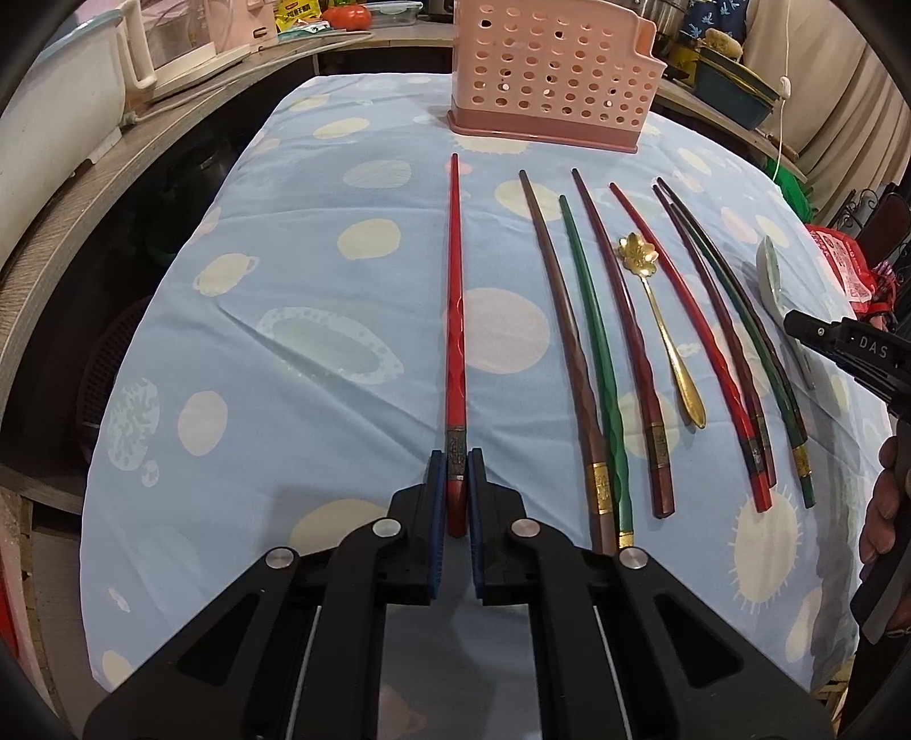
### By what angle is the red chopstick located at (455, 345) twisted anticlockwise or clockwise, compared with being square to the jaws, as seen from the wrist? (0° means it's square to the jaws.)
0°.

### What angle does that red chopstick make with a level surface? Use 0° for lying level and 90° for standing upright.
0°.

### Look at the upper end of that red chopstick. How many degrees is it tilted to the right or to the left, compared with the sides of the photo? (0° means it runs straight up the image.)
0°.

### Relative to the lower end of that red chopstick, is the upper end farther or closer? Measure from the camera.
Farther.

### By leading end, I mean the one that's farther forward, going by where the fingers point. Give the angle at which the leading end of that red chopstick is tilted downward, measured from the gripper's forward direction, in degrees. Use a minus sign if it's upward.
-47

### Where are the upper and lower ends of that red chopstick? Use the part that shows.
(454, 153) and (456, 537)

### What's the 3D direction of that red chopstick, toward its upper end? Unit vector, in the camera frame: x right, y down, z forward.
[0.00, -0.89, 0.46]

